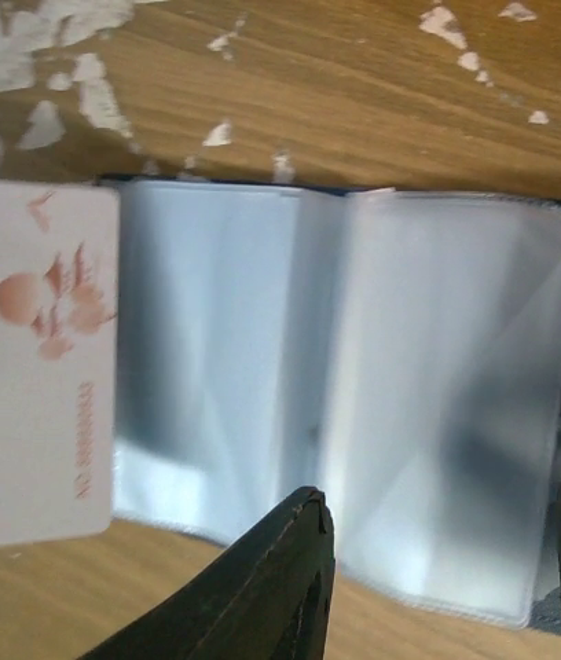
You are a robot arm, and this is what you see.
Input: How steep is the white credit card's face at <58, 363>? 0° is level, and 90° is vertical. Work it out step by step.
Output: Normal (right, down, forward): x=0.20, y=-0.02, z=-0.98
Up: x=-0.52, y=0.04, z=-0.85
Result: 43°
